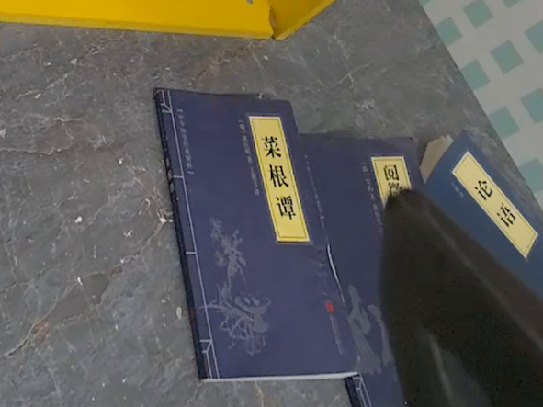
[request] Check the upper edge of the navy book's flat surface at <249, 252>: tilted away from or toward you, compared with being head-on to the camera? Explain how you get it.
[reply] Normal (right, down, forward): [0.60, -0.31, -0.74]
Result: Away.
